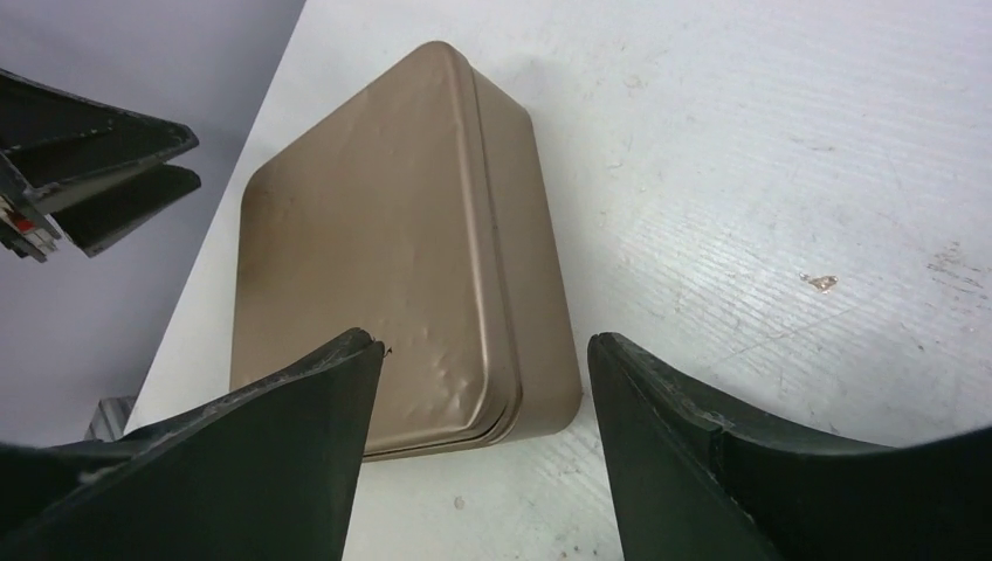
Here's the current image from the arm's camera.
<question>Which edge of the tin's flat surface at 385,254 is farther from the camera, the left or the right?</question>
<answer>Left</answer>
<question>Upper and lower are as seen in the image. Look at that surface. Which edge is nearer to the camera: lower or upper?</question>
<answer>Lower</answer>
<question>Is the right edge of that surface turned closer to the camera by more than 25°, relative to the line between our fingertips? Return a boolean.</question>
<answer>True</answer>
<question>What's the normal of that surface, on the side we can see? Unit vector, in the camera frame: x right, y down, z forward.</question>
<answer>x=-0.57, y=-0.20, z=-0.79</answer>
